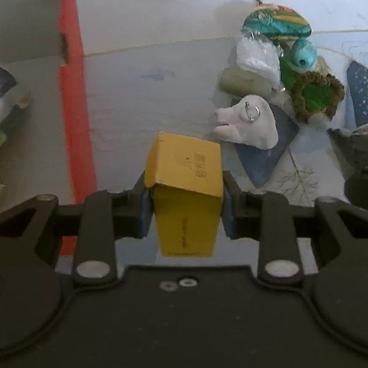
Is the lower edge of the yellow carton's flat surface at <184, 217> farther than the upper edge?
Yes.

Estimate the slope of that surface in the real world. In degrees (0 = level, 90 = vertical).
70 degrees.

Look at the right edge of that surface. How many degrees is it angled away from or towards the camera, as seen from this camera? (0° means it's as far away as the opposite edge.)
3 degrees towards the camera.

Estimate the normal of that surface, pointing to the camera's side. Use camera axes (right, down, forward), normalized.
[-0.03, 0.74, -0.67]

